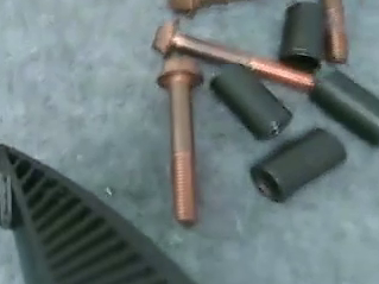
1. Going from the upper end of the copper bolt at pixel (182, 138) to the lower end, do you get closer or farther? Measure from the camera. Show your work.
Ends: lower (186, 225); upper (178, 56)
Axis, upper to lower (right, down, forward): x=0.03, y=0.93, z=-0.36
Result: closer
